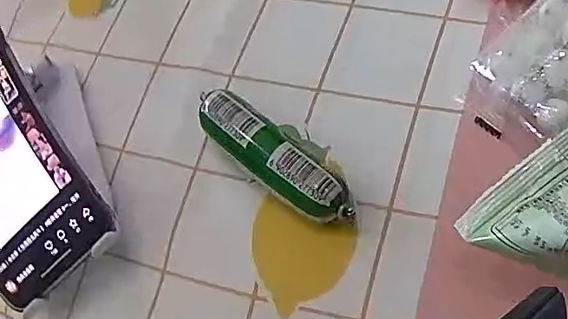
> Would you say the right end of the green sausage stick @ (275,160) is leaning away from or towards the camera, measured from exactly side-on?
towards
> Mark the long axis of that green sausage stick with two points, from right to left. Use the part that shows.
(351,221) and (203,95)
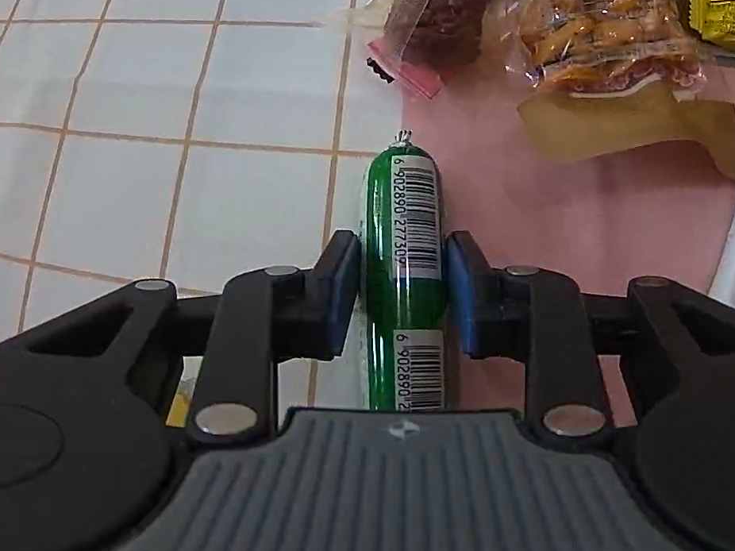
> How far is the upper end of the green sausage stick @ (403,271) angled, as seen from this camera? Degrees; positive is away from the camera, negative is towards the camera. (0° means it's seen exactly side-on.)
11
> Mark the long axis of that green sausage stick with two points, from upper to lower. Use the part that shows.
(399,129) and (408,411)
